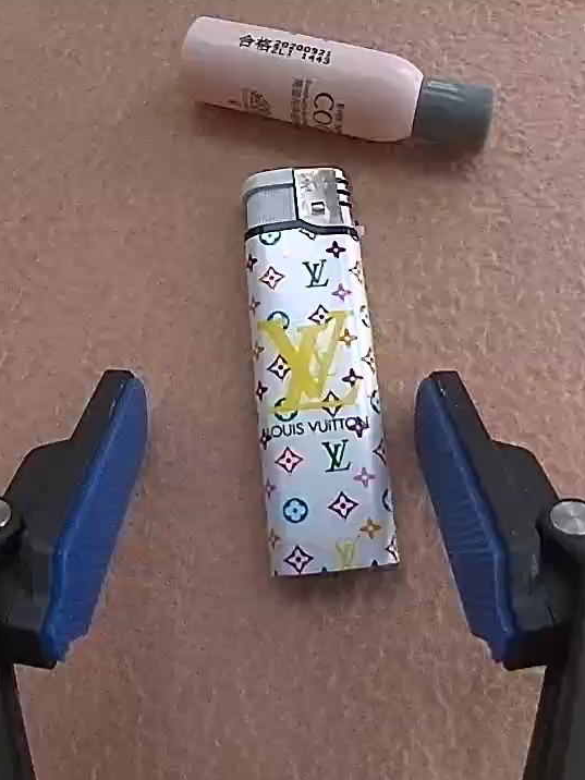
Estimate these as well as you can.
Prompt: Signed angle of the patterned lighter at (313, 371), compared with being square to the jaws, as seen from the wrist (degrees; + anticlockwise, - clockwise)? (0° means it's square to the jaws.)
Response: 8

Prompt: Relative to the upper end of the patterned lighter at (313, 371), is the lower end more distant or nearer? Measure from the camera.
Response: nearer

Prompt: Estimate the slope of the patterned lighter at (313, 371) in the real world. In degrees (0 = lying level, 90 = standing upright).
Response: 2°

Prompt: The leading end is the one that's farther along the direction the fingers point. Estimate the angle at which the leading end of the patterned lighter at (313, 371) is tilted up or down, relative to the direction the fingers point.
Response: up by 48°

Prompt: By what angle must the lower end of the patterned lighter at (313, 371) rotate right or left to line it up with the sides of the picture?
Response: turn it left by 7°

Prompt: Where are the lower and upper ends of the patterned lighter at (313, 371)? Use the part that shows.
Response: (338, 572) and (287, 168)

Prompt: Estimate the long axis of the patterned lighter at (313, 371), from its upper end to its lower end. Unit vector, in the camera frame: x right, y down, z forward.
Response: (0.11, 0.97, -0.21)

